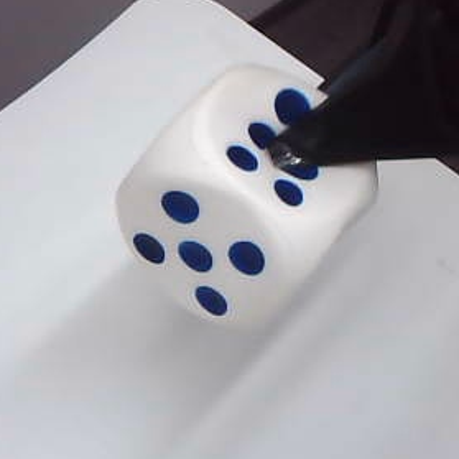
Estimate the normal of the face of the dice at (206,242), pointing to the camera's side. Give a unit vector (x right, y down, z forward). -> x=-0.49, y=0.54, z=-0.68
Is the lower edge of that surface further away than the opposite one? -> Yep.
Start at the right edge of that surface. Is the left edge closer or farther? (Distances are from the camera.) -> Farther.
